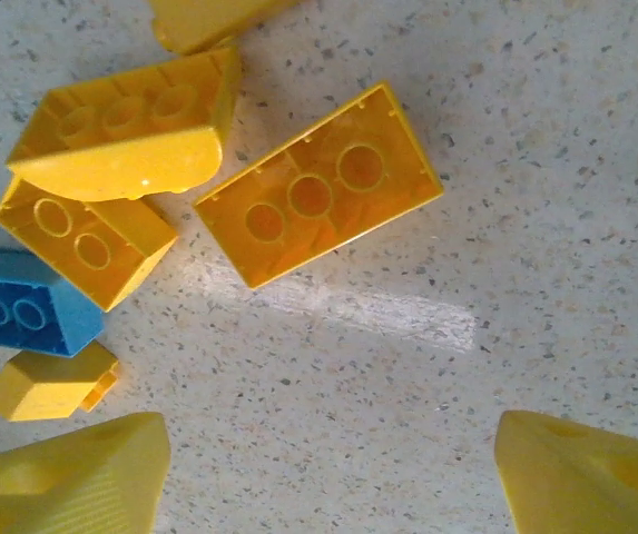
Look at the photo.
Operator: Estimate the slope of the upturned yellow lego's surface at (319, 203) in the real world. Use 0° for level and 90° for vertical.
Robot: 2°.
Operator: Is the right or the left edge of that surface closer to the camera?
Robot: Right.
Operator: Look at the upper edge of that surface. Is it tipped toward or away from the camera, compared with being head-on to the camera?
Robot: Toward.
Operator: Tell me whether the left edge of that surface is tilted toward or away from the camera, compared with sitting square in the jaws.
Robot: Away.
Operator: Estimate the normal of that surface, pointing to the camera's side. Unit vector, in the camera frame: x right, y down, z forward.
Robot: x=-0.22, y=0.39, z=-0.90
